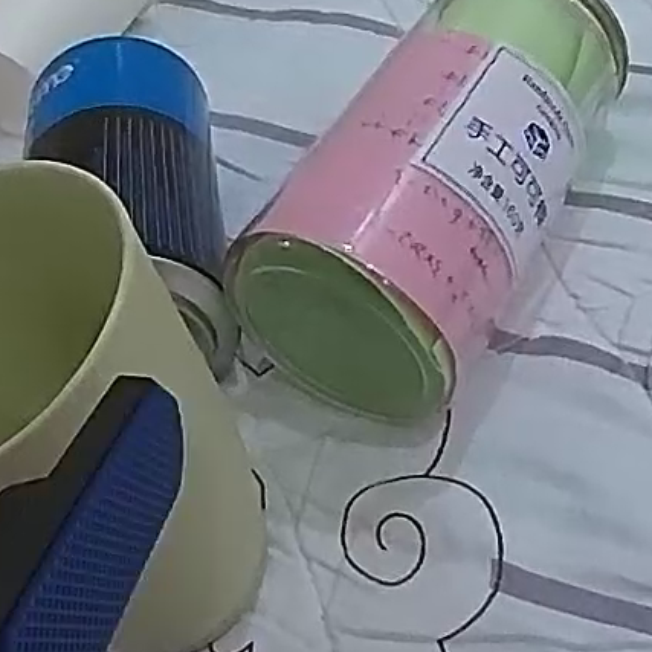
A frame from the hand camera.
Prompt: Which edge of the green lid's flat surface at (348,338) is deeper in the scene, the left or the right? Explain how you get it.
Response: Normal (right, down, forward): [-0.51, 0.70, -0.50]
Result: The left edge.

